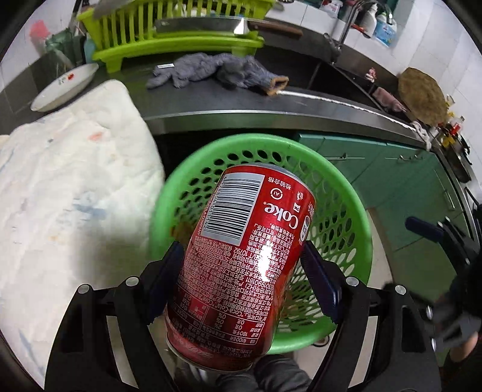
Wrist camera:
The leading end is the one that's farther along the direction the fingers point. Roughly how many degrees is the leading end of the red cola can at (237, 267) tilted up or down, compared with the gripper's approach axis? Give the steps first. Ends: upper (271, 164); lower (199, 365)
Axis, lower to upper (right, down, forward): (0.33, -0.88, 0.35)
Fingers: (0.00, -0.27, 0.96)
Result: 53 deg up.
